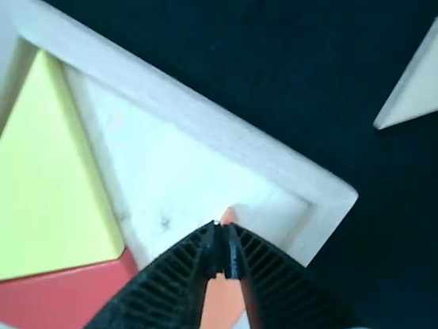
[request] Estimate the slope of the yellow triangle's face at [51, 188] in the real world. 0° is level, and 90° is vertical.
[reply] 2°.
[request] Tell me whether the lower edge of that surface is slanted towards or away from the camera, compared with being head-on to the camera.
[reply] Away from the camera.
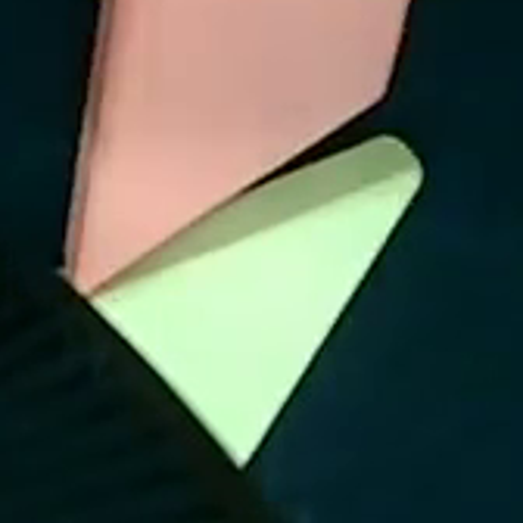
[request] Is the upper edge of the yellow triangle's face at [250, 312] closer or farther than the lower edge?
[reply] Closer.
